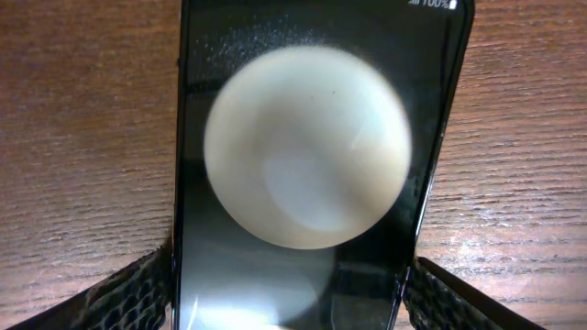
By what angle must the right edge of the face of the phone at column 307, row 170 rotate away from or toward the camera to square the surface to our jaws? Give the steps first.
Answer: Normal (right, down, forward): (0.00, 0.22, -0.98)
Line between the fingertips: (1.00, 0.01, 0.00)
Result: 0 degrees.
